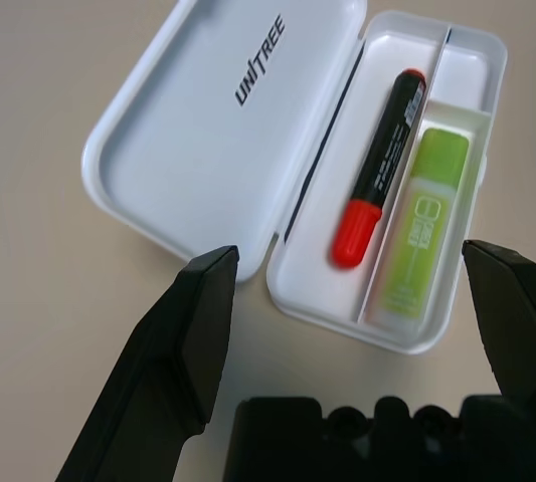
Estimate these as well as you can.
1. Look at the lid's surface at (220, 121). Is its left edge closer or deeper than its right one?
Closer
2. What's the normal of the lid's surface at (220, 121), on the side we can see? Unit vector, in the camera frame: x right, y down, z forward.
x=0.75, y=0.09, z=-0.65
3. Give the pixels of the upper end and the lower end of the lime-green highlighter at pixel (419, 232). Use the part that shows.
(448, 131) and (390, 329)
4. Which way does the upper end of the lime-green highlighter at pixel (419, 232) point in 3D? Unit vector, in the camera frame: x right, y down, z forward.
x=0.38, y=-0.88, z=0.28
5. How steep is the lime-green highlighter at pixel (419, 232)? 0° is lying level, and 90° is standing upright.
2°
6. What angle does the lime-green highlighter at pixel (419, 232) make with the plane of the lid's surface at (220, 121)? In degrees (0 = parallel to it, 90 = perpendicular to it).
1°
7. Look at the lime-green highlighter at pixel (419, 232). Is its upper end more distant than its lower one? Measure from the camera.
Yes
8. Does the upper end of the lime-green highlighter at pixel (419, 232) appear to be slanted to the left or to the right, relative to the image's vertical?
To the right
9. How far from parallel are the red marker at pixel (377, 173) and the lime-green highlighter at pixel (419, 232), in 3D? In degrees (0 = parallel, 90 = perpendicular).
0°
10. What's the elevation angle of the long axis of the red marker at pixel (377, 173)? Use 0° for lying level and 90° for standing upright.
2°
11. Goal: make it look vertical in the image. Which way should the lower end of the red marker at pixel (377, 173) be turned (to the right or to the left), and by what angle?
Turn it 20° to the right
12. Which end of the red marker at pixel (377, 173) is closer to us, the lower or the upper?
The lower end
